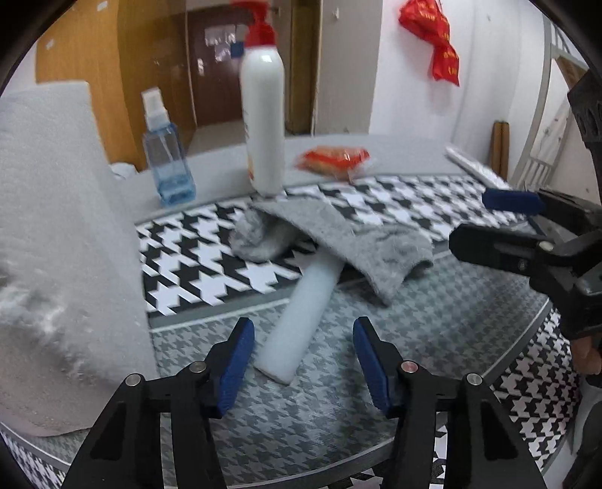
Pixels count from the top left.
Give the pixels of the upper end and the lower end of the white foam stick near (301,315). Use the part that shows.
(333,252) and (268,377)
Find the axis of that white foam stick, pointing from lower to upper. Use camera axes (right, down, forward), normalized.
(0.41, -0.64, 0.65)
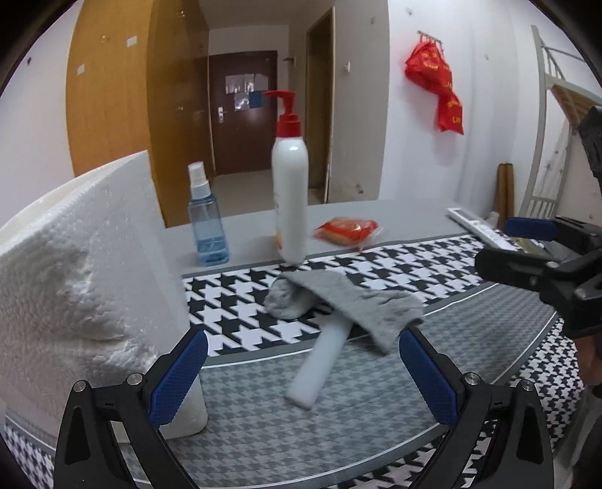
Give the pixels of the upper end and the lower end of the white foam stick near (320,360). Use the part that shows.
(342,315) and (296,405)
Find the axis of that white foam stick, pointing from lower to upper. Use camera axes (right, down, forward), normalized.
(0.44, -0.48, 0.76)
